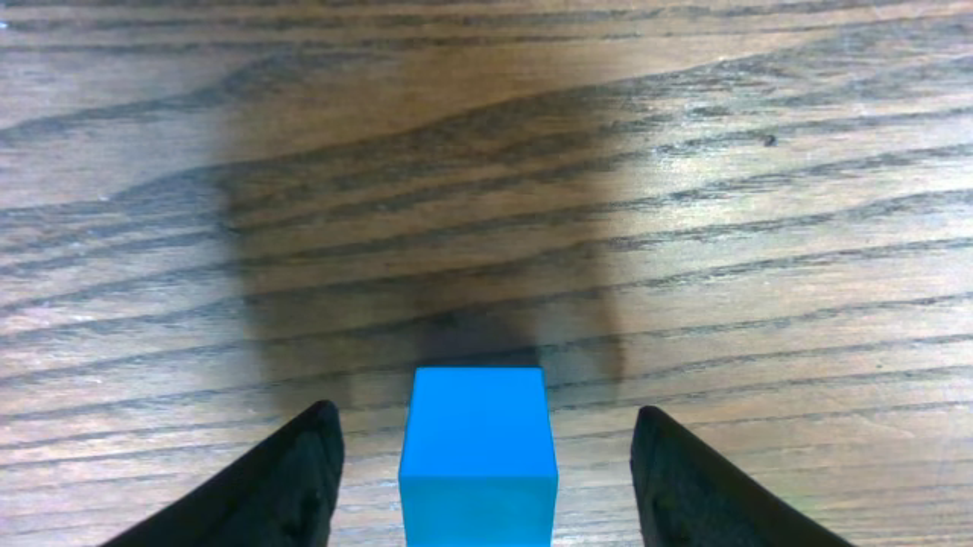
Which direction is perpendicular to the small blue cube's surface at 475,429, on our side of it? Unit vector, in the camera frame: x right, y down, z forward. [0.01, -0.83, -0.56]
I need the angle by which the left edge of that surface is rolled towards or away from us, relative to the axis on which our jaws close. 0 deg.
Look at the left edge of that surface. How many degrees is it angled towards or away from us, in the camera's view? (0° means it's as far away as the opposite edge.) 0 deg.
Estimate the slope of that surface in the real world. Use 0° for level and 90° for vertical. 85 deg.
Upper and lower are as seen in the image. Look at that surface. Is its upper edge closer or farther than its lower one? Farther.
